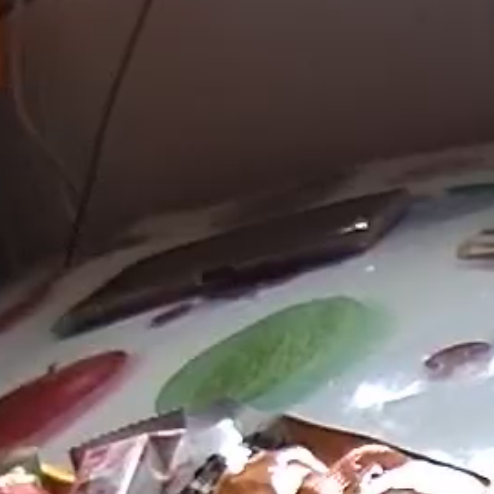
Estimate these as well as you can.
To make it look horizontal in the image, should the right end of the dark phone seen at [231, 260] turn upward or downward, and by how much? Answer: Turn it down by 17°.
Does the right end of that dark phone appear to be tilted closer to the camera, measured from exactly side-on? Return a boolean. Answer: True
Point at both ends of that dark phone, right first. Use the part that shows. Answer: [413, 213] and [53, 321]
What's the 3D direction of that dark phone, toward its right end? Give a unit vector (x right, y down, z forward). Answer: x=0.87, y=-0.20, z=-0.44
